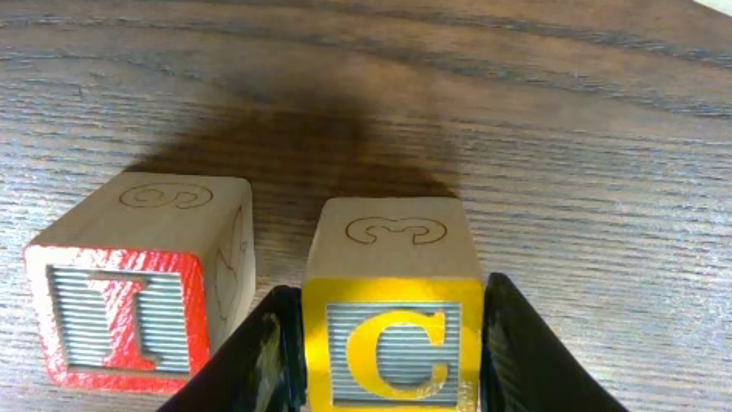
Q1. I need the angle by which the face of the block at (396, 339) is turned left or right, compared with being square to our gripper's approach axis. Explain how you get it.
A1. Normal (right, down, forward): [-0.06, 0.36, -0.93]
Fingers: [0.02, -0.56, 0.83]
Result: 2° left

